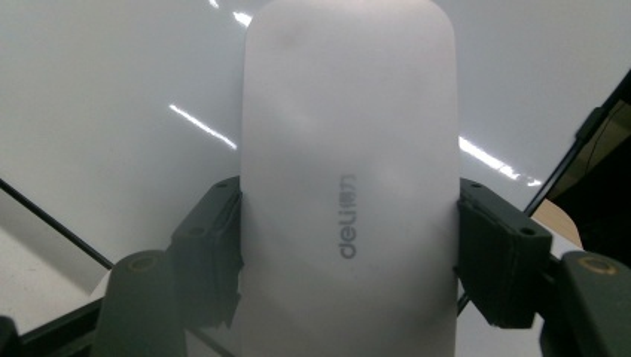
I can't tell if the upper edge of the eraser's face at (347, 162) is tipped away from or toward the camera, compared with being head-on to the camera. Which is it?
Away
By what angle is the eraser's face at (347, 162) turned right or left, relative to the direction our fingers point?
2° left
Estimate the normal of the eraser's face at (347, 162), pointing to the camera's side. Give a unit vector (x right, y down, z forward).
(-0.03, -0.10, -0.99)
